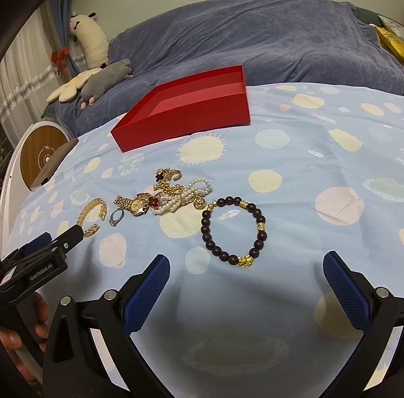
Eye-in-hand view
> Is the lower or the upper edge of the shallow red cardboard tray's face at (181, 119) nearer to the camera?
upper
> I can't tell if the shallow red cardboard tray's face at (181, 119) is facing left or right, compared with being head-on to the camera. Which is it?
left
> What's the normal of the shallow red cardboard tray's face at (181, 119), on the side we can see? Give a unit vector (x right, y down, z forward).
[-0.10, 0.78, -0.62]
